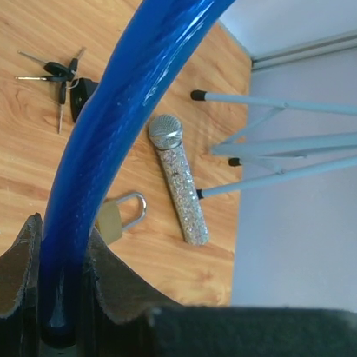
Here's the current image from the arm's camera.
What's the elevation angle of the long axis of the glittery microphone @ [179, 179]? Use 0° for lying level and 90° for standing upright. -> 3°.
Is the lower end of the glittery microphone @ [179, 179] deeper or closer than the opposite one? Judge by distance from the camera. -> Deeper.
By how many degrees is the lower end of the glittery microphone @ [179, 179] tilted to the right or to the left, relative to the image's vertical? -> 17° to the right.
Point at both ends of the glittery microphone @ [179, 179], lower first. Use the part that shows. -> [199, 245] and [159, 115]
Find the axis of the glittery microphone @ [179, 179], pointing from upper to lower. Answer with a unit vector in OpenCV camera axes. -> (0.25, 0.86, 0.45)
